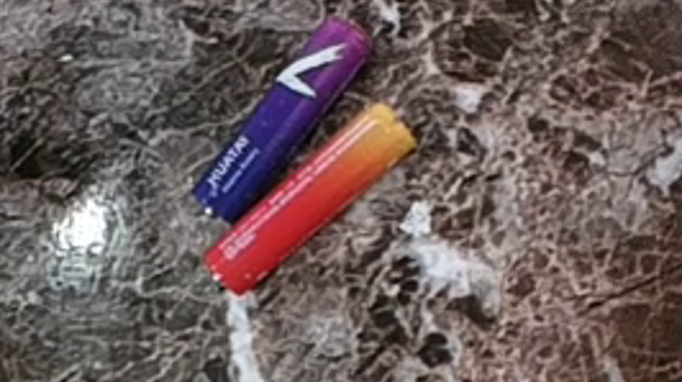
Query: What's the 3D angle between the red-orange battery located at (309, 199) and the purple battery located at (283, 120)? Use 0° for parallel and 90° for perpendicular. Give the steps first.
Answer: Ends: right (400, 119); left (219, 280)
Axis, left to right (right, down, forward): (0.75, -0.66, 0.03)
Other ends: upper (353, 25); lower (214, 215)
Other axis, lower to upper: (0.61, -0.79, 0.07)
Result: 11°
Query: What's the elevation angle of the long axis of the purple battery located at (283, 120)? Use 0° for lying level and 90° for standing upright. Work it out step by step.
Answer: Ends: upper (353, 25); lower (214, 215)
Axis, lower to upper (right, down, forward): (0.61, -0.79, 0.07)
Up: (-0.15, -0.22, -0.96)
Result: 1°
